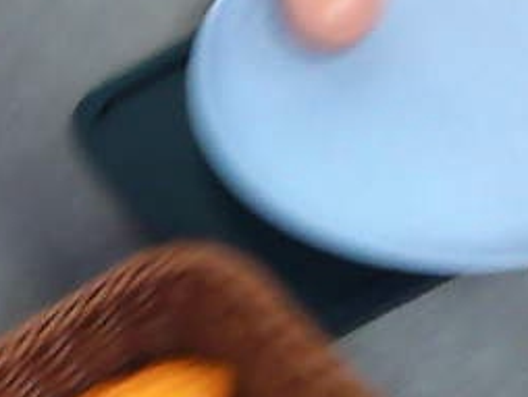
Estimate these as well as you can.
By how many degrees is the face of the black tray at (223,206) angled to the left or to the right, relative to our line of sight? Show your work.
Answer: Normal (right, down, forward): (-0.01, -0.51, -0.86)
Result: 3° left
